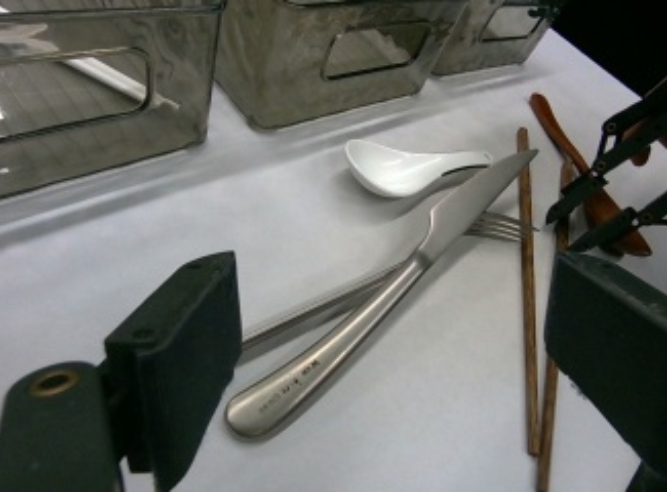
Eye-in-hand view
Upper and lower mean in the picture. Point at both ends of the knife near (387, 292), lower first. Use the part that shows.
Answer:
(243, 444) and (527, 144)
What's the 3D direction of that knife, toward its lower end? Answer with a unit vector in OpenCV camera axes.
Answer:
(-0.66, 0.58, -0.47)
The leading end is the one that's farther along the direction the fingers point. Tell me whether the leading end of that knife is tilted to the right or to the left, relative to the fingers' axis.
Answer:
right
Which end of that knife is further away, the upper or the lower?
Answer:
upper
